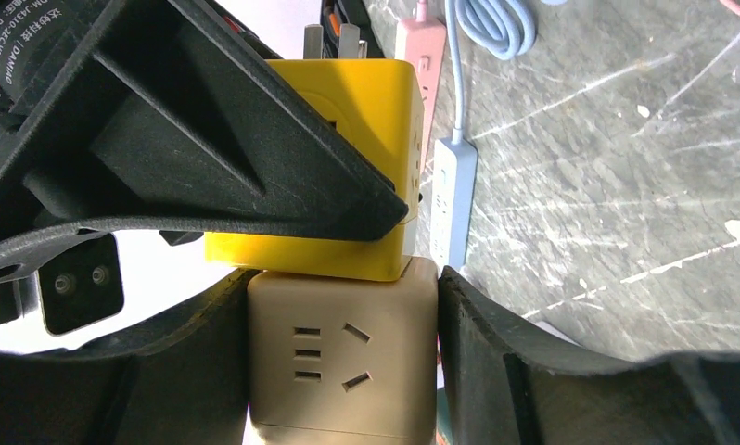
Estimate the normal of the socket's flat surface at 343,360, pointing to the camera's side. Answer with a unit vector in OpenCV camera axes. x=-0.15, y=0.10, z=-0.98
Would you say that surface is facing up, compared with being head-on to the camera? No
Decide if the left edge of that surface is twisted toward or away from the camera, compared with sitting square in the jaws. Away from the camera
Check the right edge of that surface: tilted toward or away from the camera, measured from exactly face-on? Toward the camera
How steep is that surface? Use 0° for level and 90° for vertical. 66 degrees
